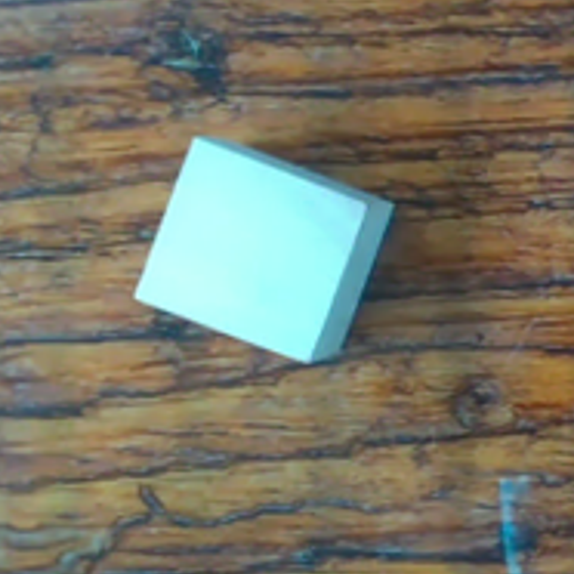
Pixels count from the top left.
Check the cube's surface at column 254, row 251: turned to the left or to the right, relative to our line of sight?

Left.

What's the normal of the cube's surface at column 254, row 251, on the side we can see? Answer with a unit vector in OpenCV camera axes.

[-0.21, 0.00, -0.98]

